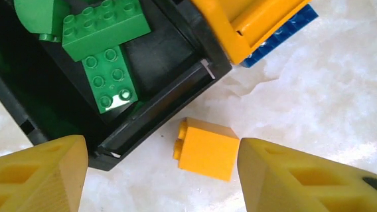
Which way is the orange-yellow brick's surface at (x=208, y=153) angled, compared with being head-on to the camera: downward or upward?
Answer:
down
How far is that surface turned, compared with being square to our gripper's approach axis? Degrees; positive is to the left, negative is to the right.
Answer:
4
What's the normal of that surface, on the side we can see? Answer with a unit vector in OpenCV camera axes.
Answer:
[0.04, 0.16, -0.99]
